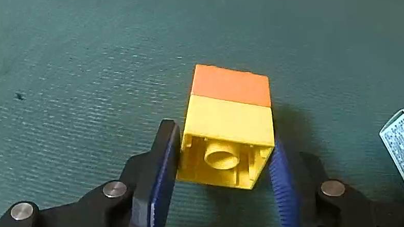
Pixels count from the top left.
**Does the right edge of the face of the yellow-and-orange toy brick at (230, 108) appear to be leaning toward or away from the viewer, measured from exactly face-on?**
Away from the viewer

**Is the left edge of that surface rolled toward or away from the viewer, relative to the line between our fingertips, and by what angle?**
7 degrees toward the viewer

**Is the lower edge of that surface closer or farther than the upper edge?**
Closer

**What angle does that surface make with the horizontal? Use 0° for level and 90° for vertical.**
9 degrees

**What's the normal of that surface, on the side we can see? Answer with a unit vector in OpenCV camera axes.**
x=0.10, y=-0.64, z=-0.76

